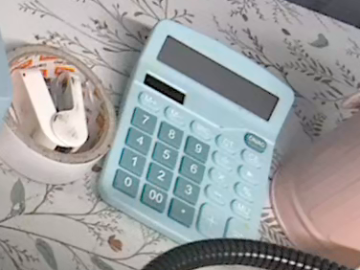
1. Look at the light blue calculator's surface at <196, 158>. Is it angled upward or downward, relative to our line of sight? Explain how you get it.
Normal (right, down, forward): x=0.57, y=-0.45, z=-0.69
Result: Up
